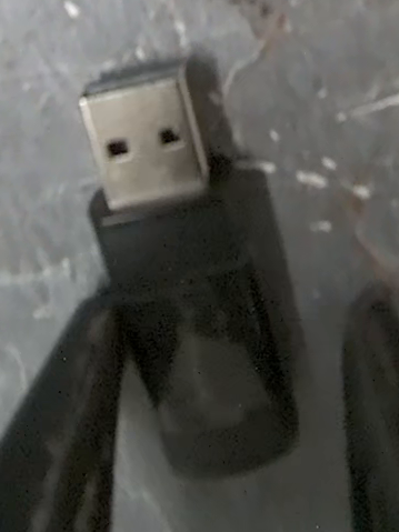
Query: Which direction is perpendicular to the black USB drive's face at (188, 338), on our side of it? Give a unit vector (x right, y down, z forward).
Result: (-0.11, 0.60, -0.79)
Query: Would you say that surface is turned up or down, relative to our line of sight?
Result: Down
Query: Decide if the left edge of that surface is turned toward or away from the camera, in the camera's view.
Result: Away from the camera
